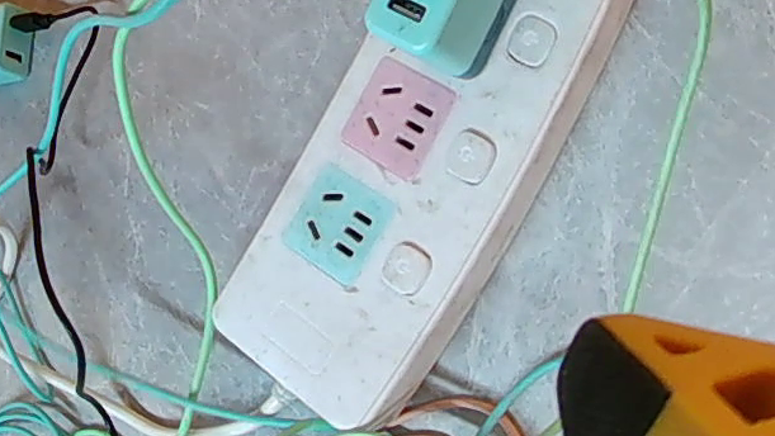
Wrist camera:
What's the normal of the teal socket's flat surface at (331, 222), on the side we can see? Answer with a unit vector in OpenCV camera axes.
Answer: [-0.43, -0.06, -0.90]
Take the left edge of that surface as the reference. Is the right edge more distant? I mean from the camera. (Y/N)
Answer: N
